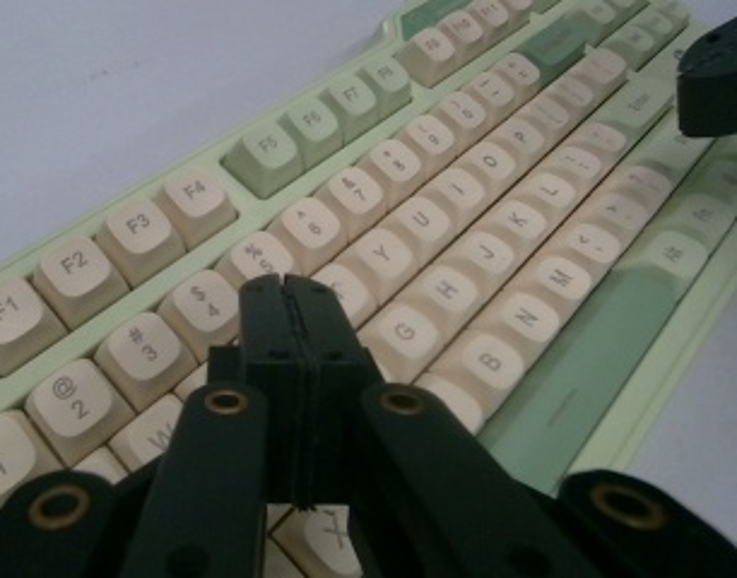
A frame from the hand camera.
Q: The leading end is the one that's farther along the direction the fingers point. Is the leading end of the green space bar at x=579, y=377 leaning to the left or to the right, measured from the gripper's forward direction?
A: To the right.
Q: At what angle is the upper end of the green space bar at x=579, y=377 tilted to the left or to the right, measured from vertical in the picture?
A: 35° to the right.
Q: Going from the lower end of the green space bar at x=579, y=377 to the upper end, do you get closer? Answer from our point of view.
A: Nope.
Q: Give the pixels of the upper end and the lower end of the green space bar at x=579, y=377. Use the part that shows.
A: x=654, y=271 and x=510, y=474
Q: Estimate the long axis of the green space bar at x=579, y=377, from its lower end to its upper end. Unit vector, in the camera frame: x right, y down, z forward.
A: (0.59, -0.54, 0.60)
